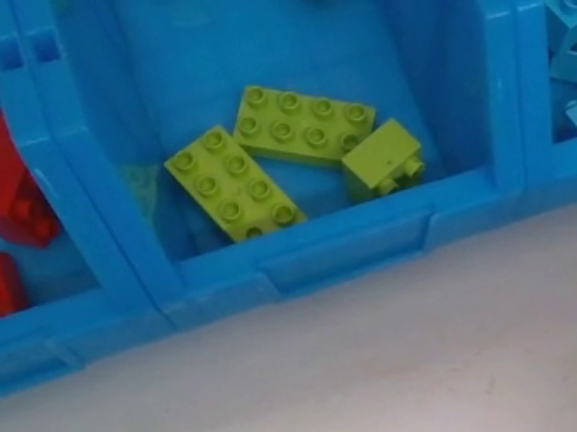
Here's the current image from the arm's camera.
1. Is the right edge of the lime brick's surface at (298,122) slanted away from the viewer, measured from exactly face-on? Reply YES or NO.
NO
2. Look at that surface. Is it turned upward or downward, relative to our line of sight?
upward
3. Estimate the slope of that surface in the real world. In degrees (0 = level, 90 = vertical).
0°
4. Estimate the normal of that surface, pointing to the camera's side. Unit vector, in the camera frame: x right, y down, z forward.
[-0.15, -0.47, -0.87]
